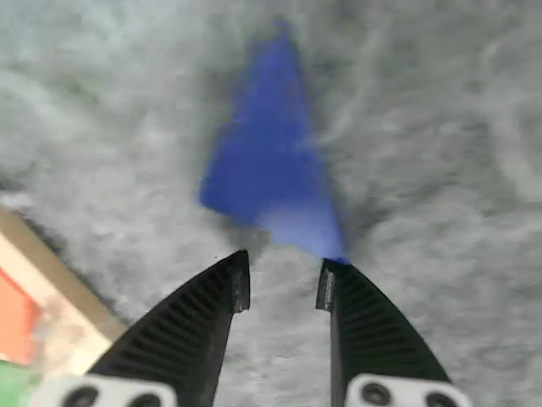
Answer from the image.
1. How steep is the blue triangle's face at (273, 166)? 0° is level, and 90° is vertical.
0 deg
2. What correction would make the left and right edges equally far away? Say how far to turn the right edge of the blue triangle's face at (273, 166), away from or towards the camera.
turn it 2 deg away from the camera
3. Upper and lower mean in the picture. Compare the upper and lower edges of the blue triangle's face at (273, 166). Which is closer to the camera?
upper
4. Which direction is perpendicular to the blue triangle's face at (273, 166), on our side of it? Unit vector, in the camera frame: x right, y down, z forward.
x=-0.03, y=0.48, z=-0.87
